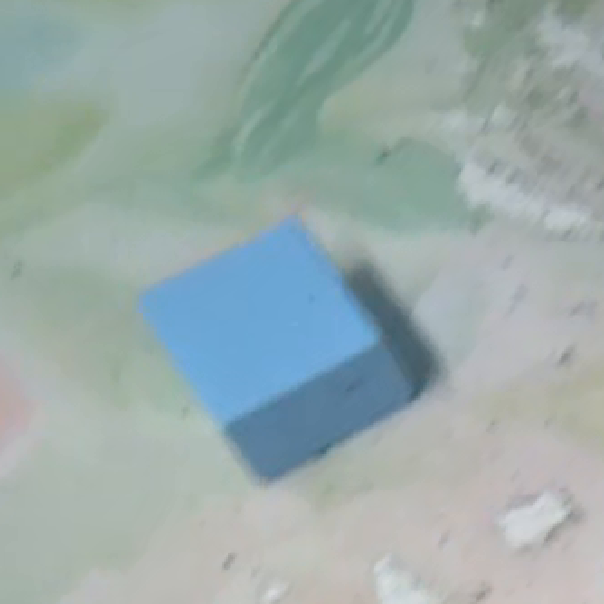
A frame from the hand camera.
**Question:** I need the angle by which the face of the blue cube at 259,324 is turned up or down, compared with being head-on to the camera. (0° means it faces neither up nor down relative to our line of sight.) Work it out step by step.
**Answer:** Normal (right, down, forward): (-0.33, -0.61, -0.72)
Result: up by 40 degrees

